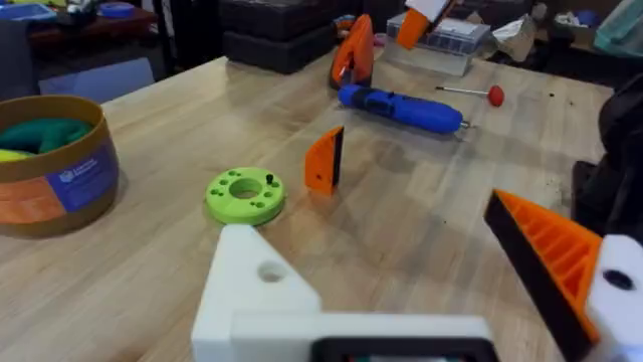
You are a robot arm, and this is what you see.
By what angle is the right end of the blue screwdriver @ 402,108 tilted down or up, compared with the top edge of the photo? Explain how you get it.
Ends: right 468,127; left 339,90
Result: Down by 16 degrees.

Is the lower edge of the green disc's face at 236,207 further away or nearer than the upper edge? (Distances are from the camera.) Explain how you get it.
Normal (right, down, forward): (0.05, -0.78, -0.62)
Result: Nearer.

